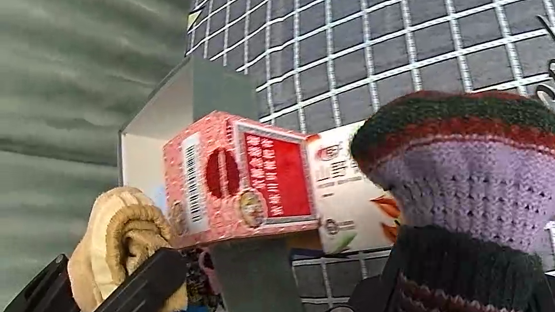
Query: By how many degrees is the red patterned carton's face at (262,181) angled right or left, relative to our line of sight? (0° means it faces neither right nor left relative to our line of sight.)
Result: 45° right
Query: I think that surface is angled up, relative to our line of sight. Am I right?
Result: Yep
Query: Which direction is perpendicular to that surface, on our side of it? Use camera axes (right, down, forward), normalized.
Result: (0.72, -0.26, -0.65)
